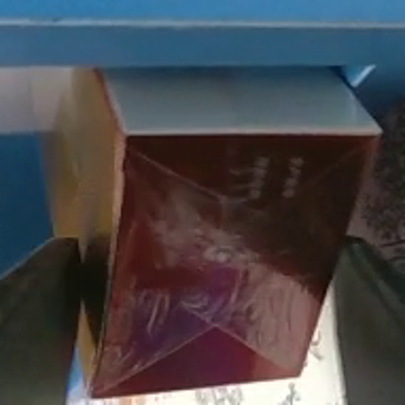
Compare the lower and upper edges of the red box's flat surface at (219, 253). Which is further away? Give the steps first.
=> Normal (right, down, forward): x=0.22, y=0.64, z=-0.73
Result: Lower.
